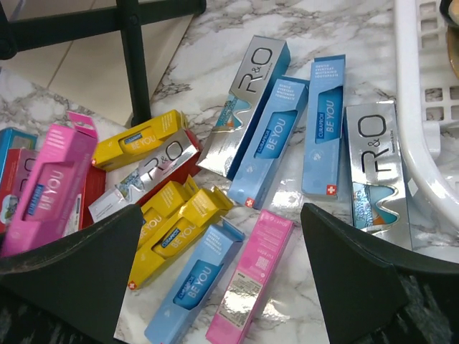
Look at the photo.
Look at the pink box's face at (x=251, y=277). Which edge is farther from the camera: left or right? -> left
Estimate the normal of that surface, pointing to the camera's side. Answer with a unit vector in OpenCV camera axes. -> [-0.37, -0.21, -0.90]
